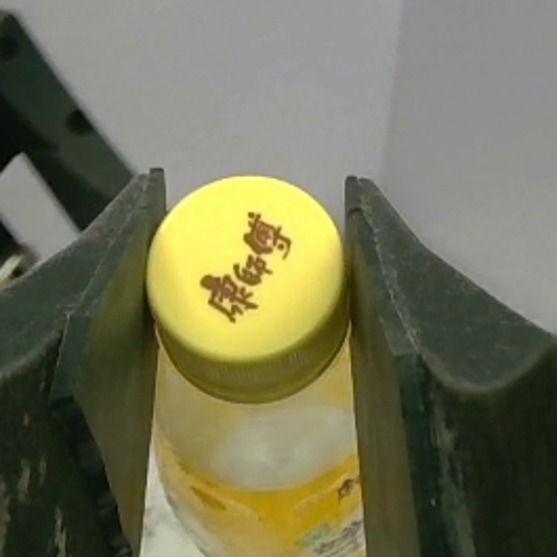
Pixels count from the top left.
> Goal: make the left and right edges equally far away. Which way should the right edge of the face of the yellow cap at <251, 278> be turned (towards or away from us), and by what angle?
turn it away from us by 2 degrees
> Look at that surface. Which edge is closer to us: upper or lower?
the lower edge
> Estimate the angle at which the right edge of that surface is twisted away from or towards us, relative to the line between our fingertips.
away from us by 2 degrees
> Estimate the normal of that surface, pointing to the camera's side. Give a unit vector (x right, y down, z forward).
(-0.01, -0.35, -0.94)
